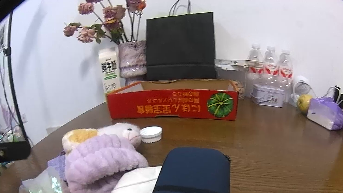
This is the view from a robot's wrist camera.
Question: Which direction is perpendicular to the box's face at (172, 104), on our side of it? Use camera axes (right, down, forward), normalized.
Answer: (-0.23, 0.26, -0.94)

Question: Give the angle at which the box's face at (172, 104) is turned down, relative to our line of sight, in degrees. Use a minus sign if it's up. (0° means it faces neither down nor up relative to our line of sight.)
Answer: 18

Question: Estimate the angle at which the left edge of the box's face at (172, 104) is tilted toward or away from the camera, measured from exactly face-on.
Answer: 14° away

